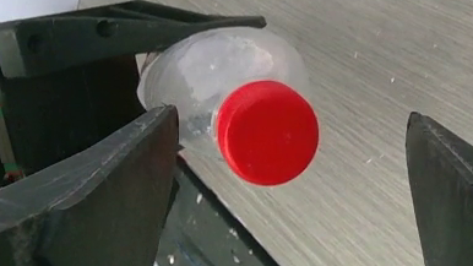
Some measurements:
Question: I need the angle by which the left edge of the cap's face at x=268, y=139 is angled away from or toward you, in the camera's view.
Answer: 5° toward

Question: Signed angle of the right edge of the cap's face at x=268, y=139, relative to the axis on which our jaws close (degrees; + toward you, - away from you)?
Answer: -8

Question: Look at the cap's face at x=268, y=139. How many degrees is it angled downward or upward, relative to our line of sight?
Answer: 12° down

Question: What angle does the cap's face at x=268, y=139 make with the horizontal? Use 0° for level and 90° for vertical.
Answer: 54°

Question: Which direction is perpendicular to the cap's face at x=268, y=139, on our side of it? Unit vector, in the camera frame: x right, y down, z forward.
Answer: x=0.02, y=0.20, z=-0.98

